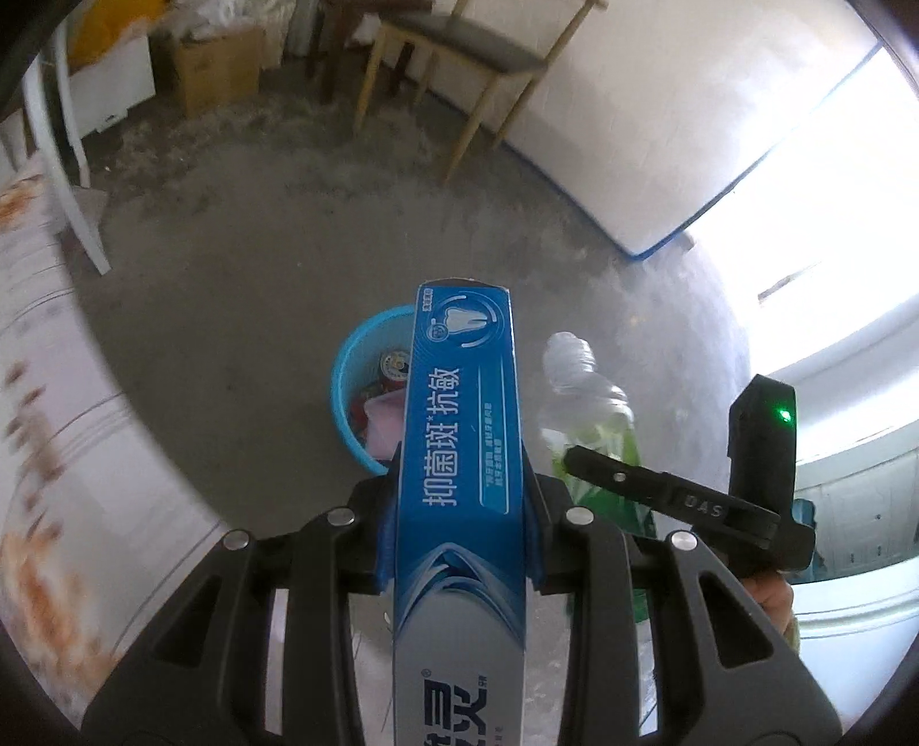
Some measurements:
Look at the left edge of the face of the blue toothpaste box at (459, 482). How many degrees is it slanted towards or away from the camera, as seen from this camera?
towards the camera by 1 degree
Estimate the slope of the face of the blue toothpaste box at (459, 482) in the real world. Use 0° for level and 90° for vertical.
22 degrees
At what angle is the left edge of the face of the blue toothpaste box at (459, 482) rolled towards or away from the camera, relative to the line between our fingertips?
towards the camera by 1 degree
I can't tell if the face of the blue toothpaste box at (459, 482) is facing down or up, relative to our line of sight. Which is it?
up
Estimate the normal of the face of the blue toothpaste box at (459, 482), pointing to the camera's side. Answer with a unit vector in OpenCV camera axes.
(0.02, -0.50, -0.87)
